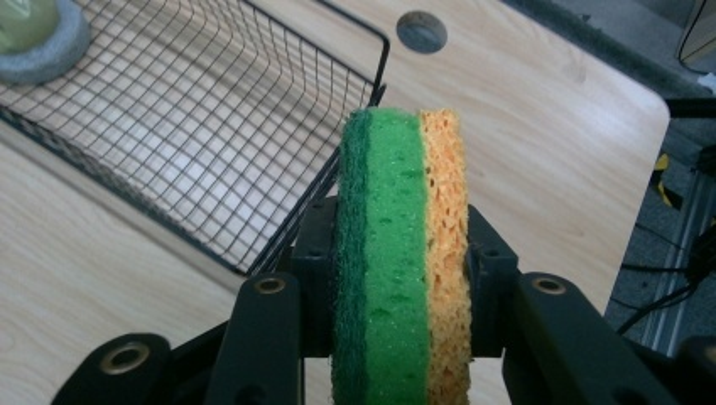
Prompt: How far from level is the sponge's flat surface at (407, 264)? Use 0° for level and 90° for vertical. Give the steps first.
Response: Normal (right, down, forward): [0.09, -0.27, -0.96]
Up: [0.14, -0.27, -0.95]
Result: 3°.

